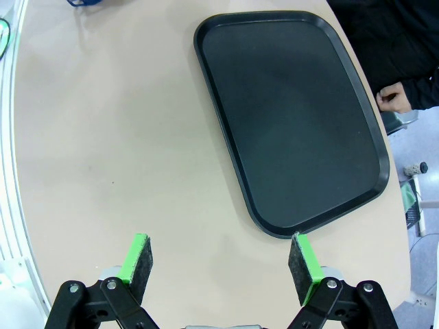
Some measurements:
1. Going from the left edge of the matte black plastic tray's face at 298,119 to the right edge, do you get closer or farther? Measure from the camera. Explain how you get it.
Normal (right, down, forward): (0.15, -0.14, -0.98)
Result: Farther.
